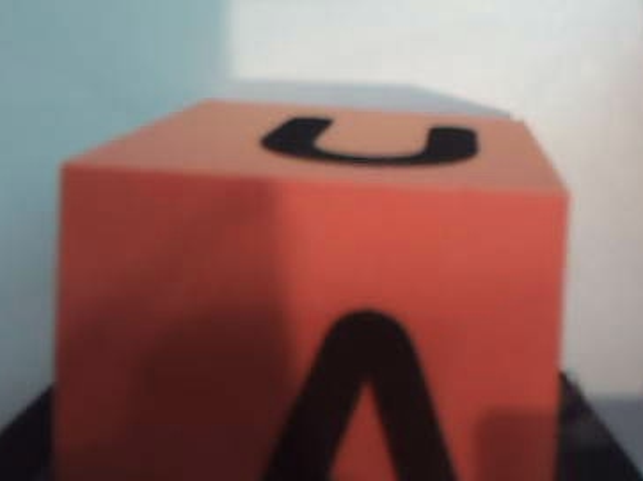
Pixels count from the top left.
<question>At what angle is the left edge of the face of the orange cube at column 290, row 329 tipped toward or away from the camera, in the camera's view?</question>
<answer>9° away</answer>
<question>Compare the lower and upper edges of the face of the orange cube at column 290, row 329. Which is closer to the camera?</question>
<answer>upper</answer>
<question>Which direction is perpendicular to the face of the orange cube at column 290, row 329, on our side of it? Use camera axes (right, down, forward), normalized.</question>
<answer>(-0.12, 0.26, -0.96)</answer>
